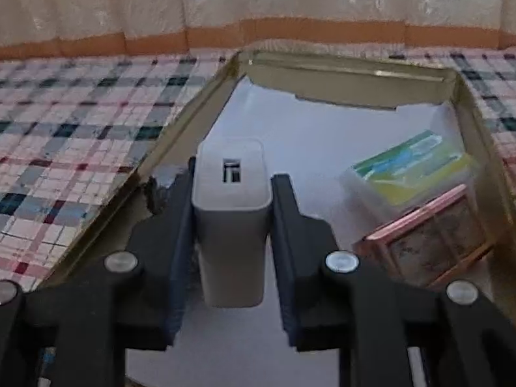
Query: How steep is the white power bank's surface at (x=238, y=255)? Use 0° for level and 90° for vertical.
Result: 87 degrees
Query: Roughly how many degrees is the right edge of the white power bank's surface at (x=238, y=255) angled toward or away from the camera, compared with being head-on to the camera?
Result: away by 4 degrees
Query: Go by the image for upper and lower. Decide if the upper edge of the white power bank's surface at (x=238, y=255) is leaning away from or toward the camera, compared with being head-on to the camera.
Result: toward
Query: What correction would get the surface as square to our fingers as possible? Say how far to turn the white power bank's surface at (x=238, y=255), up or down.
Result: turn it up by 13 degrees
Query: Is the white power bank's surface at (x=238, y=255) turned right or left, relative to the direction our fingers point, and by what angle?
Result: right by 1 degree
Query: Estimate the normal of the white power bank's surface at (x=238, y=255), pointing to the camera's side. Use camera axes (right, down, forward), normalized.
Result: (0.08, 0.69, -0.72)
